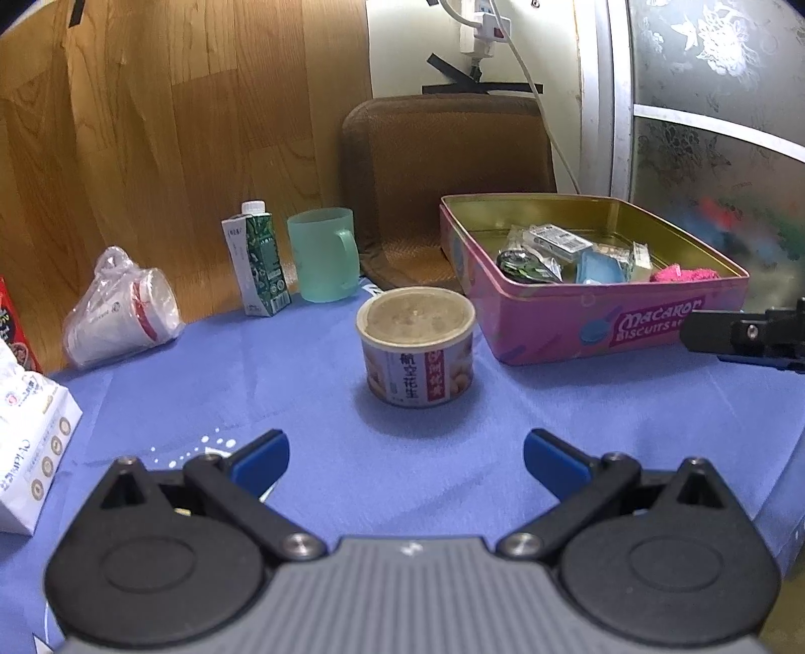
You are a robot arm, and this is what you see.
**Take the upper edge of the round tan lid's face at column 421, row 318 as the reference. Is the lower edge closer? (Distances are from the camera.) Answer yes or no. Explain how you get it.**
Normal (right, down, forward): x=-0.08, y=-0.84, z=-0.54
Result: yes

